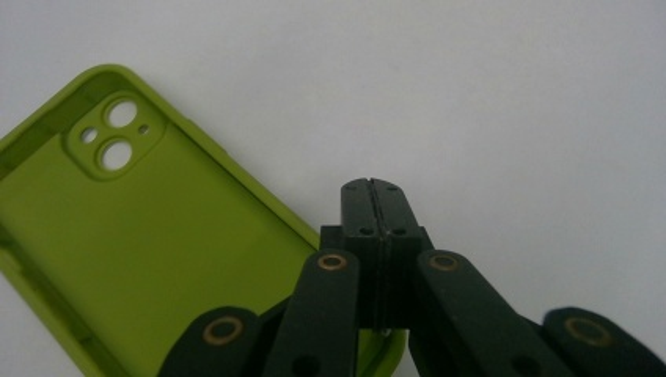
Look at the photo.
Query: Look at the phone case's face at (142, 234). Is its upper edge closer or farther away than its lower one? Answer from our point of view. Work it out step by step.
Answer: Normal (right, down, forward): x=-0.04, y=-0.29, z=-0.96
Result: farther away
